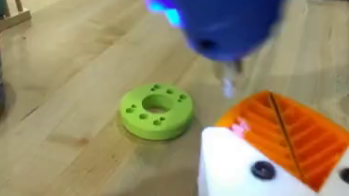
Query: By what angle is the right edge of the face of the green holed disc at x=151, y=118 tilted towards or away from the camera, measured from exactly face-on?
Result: 0 degrees
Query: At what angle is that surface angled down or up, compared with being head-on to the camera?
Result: 48 degrees up
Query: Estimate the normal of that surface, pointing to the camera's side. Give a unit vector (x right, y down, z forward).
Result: (0.04, -0.78, -0.63)
